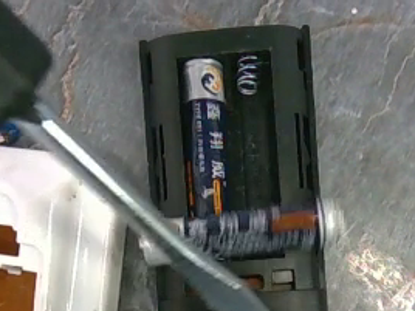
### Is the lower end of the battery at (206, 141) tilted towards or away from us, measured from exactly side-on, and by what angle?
Towards by 20 degrees

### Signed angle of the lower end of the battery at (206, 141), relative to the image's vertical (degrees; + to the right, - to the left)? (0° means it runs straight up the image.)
0

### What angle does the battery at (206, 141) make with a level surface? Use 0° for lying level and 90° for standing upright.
2 degrees

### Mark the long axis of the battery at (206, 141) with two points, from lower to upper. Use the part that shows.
(206, 217) and (206, 59)

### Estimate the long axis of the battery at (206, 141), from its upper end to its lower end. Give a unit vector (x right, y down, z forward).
[-0.02, 0.95, -0.31]

